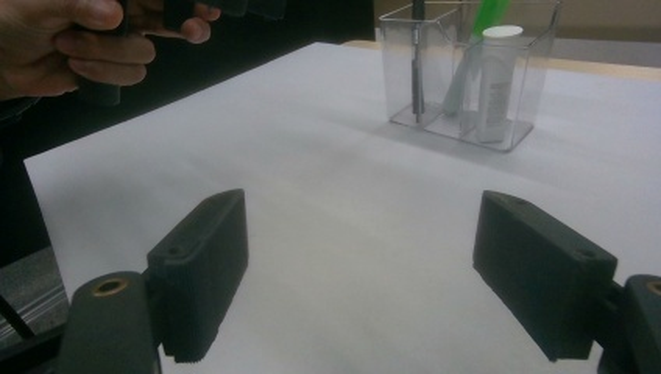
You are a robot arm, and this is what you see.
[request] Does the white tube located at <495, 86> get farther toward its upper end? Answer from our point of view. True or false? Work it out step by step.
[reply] Ends: upper <502, 25>; lower <489, 142>
Axis, lower to upper (right, down, forward): [-0.18, -0.79, -0.59]
Result: false
